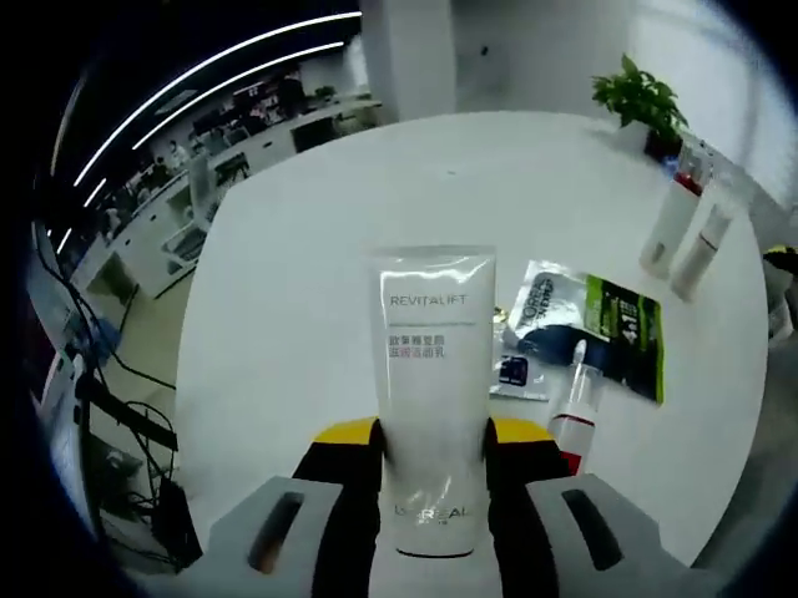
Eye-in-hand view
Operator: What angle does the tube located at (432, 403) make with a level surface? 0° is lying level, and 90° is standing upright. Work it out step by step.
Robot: Ends: lower (432, 556); upper (431, 246)
Axis, upper to lower (right, down, forward): x=0.01, y=1.00, z=0.01
Up: x=-0.17, y=-0.65, z=-0.74
Result: 41 degrees
